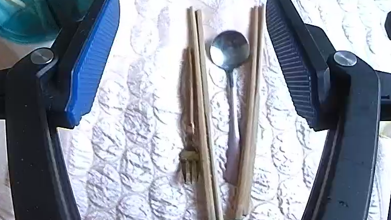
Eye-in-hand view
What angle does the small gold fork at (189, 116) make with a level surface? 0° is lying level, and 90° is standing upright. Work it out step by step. Ends: upper (187, 48); lower (190, 183)
Axis, lower to upper (right, down, forward): x=-0.03, y=-0.96, z=0.29
Up: x=0.09, y=-0.25, z=-0.96
Result: 2 degrees.
